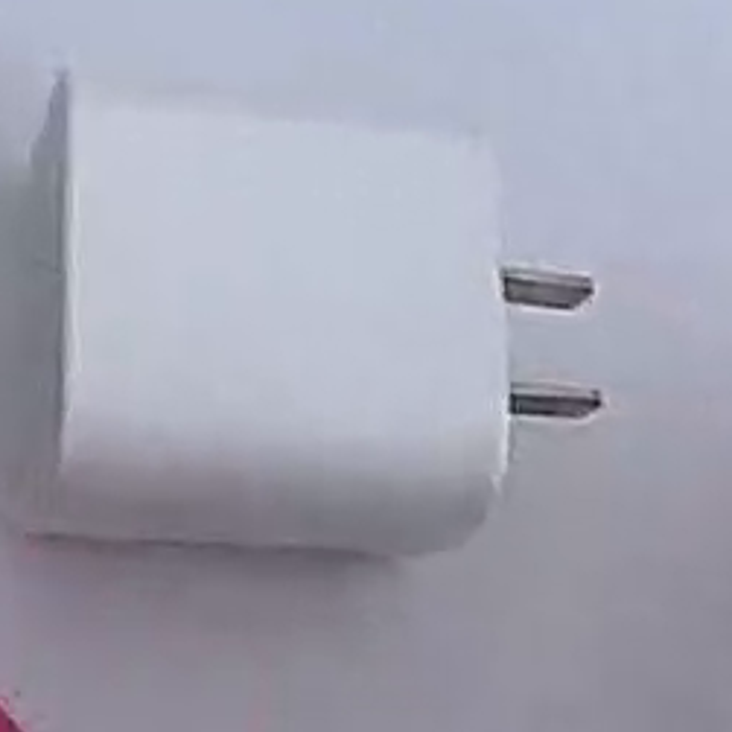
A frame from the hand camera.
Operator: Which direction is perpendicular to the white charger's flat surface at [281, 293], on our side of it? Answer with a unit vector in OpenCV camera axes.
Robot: (0.34, -0.29, -0.90)
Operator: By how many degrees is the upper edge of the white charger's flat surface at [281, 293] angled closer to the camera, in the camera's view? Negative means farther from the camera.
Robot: -20
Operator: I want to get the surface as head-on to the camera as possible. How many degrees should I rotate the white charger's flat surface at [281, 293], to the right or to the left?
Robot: turn it 18 degrees left
